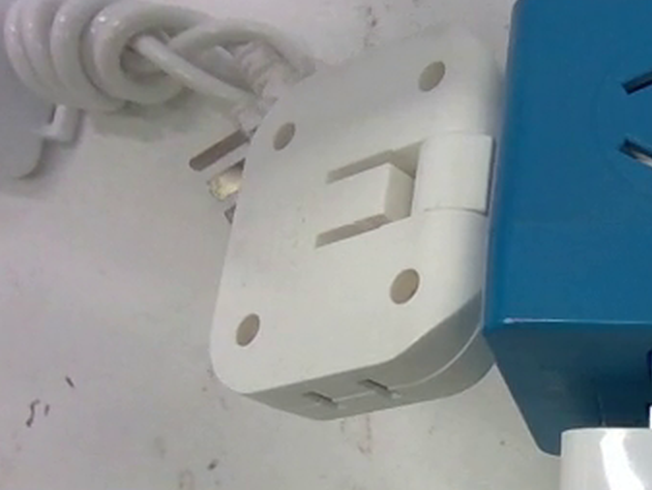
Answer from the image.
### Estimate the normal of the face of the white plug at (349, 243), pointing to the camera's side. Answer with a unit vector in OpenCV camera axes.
(-0.72, -0.42, -0.56)

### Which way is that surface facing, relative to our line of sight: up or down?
up

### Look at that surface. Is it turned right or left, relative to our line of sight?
left

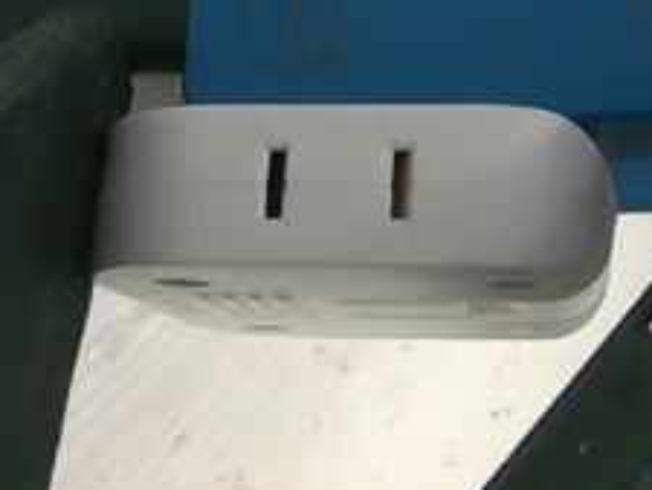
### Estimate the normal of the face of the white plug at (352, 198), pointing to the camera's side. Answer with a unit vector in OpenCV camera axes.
(-0.20, -0.12, -0.97)

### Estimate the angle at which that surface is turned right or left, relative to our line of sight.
left by 10 degrees

